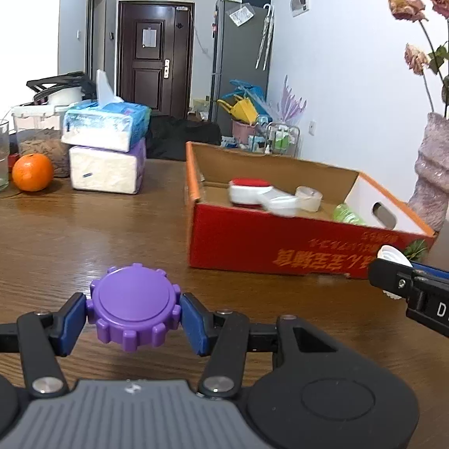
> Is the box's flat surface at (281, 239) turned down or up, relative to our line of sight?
down
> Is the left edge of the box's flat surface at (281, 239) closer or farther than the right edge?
closer
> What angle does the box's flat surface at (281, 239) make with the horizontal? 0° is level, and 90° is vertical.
86 degrees
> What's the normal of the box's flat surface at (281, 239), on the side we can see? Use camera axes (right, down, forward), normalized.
x=0.11, y=0.55, z=-0.83
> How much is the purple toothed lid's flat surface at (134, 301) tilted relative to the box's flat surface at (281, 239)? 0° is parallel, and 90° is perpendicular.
87 degrees
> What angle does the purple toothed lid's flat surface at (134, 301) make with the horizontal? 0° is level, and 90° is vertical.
7 degrees
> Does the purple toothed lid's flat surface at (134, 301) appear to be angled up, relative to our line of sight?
yes
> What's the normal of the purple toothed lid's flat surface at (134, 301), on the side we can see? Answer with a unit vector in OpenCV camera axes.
x=0.16, y=-0.80, z=-0.58
